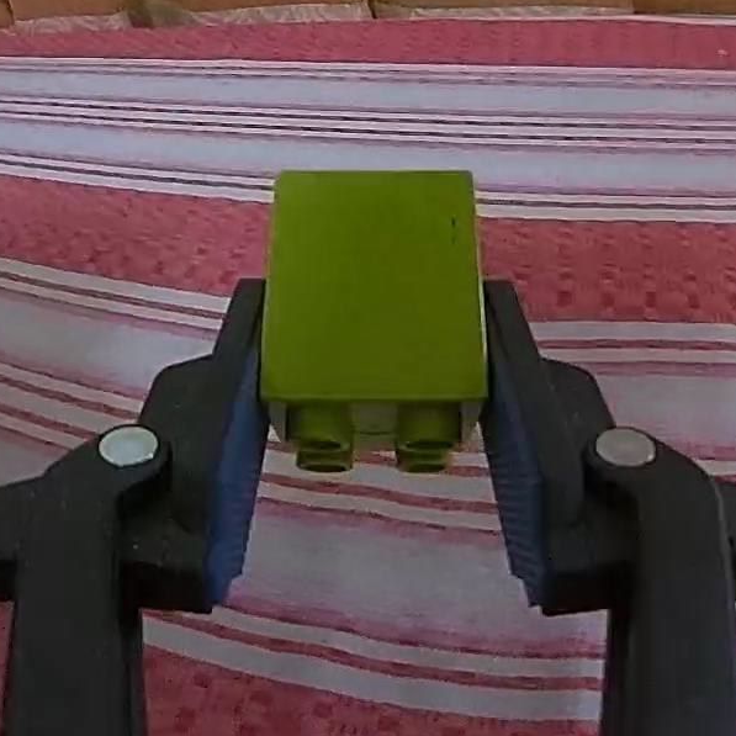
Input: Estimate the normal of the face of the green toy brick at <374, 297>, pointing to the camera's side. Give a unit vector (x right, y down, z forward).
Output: (-0.01, -0.30, -0.95)
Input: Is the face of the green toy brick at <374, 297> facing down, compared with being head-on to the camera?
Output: No
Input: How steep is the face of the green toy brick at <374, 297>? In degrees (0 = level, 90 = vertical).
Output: 24 degrees
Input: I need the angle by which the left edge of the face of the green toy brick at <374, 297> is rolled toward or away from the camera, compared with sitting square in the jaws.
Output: Away by 1 degree
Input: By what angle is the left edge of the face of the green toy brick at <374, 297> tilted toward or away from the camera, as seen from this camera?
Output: 0 degrees
